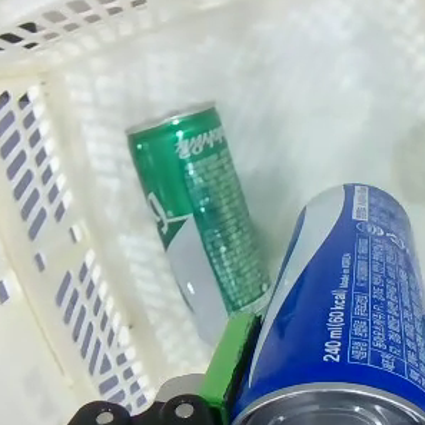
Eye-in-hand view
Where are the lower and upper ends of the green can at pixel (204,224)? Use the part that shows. (242,333) and (170,113)
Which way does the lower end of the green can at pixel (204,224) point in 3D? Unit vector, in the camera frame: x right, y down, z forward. x=0.30, y=0.93, z=0.22
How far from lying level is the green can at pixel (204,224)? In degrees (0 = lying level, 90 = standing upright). 1°.
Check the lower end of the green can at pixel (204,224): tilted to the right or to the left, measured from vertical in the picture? Right.
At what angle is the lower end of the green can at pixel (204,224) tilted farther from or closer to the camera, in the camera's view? Farther by 14°.
